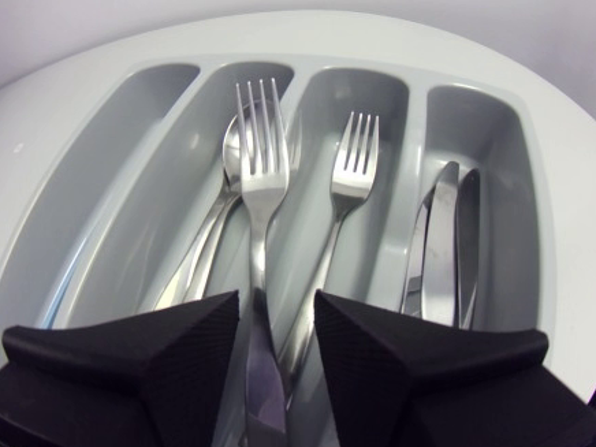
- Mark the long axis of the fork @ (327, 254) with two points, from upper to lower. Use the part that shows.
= (368, 113) and (278, 392)
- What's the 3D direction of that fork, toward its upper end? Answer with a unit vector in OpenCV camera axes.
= x=0.32, y=-0.85, z=0.42
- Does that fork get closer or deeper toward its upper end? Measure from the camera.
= deeper
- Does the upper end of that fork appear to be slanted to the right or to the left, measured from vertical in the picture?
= right
